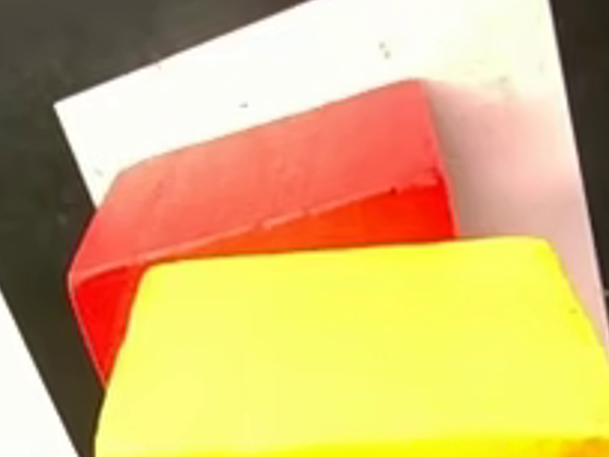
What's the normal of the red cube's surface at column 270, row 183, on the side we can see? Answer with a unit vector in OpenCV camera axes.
(-0.25, -0.91, -0.33)
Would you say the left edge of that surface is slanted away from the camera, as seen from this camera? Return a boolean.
true
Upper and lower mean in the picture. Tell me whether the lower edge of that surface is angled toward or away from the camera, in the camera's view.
toward
